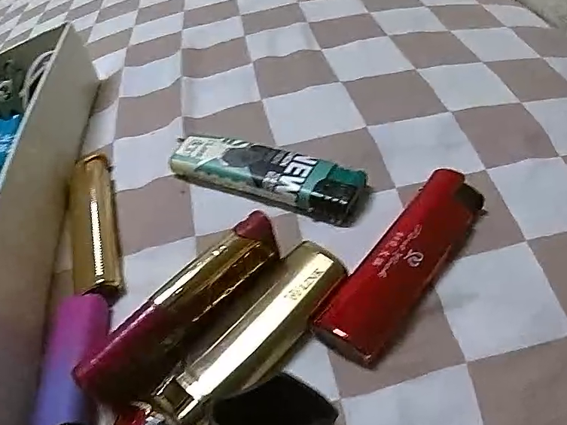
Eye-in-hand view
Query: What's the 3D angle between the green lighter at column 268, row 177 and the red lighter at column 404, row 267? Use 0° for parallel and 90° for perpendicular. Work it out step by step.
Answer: Ends: right column 365, row 207; left column 171, row 153
Axis, left to right (right, down, forward): x=0.86, y=0.28, z=-0.43
Other ends: upper column 467, row 177; lower column 339, row 355
Other axis, lower to upper: x=0.60, y=-0.66, z=0.44
Result: 82°
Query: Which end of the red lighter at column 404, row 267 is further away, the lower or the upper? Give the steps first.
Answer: Ends: upper column 467, row 177; lower column 339, row 355
Axis, lower to upper (right, down, forward): x=0.60, y=-0.66, z=0.44
Result: upper
